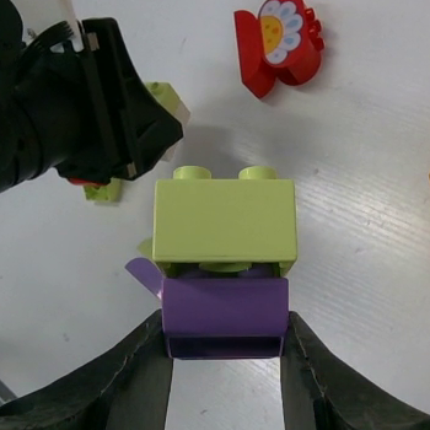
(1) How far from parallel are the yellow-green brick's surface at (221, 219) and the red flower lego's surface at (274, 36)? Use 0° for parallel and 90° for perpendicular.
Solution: 31 degrees
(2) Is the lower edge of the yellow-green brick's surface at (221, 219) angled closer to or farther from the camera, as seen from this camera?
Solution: closer to the camera
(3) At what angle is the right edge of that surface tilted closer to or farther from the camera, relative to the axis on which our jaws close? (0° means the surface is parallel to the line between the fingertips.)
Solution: farther from the camera by 5 degrees
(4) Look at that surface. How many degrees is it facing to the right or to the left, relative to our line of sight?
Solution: to the right by 2 degrees
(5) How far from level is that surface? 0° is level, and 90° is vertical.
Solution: 32 degrees
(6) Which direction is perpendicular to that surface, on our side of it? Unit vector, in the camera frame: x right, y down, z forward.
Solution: (0.02, -0.32, -0.95)
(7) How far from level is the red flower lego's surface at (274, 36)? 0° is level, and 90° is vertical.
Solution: 1 degree
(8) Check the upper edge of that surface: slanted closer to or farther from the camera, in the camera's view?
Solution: farther from the camera
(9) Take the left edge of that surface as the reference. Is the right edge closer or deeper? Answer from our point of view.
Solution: closer
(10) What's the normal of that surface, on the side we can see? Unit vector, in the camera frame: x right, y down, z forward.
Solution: (-0.50, -0.20, -0.85)
